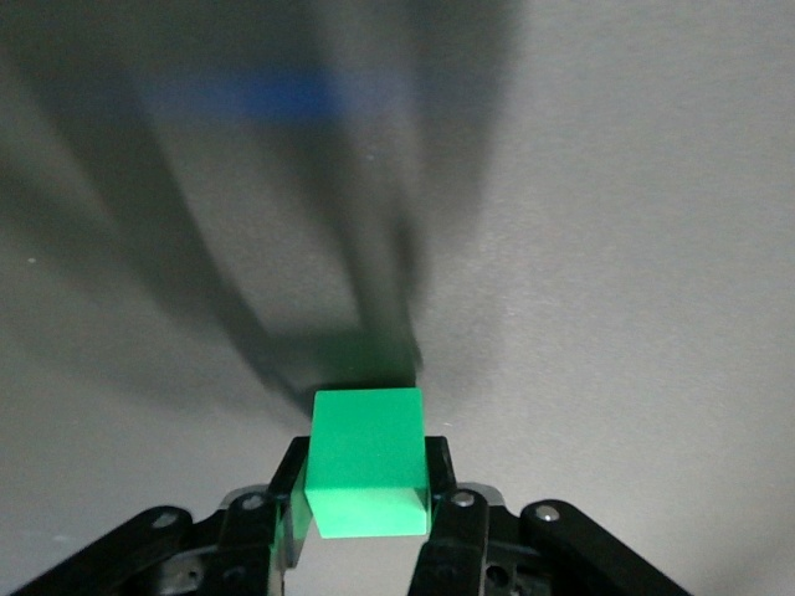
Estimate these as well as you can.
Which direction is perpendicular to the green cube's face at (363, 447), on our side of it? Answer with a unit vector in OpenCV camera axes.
x=-0.02, y=-0.72, z=-0.69
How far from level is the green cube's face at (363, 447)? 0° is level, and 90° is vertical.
88 degrees
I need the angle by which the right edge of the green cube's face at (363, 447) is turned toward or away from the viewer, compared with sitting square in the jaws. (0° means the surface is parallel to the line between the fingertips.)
0 degrees
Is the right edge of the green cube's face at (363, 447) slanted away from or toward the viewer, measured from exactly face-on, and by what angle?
Toward by 5 degrees
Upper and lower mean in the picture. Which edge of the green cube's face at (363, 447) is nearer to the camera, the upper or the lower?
Lower
